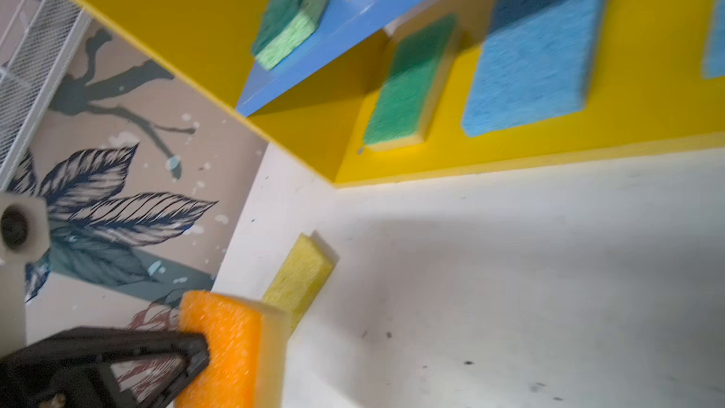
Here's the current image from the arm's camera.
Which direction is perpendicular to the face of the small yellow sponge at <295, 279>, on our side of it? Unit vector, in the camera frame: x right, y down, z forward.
(-0.67, -0.45, -0.59)

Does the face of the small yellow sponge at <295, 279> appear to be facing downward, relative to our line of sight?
nope

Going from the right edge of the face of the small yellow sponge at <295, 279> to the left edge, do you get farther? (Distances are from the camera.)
yep

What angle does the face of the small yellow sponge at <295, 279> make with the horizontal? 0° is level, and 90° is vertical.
1 deg

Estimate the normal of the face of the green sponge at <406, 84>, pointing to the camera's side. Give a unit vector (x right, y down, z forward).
(-0.69, -0.45, -0.57)

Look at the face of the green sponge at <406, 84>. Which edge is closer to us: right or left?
right

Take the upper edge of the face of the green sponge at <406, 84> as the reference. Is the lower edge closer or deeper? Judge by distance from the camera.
closer

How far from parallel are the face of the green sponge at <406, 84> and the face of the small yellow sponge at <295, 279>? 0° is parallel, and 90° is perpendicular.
1 deg

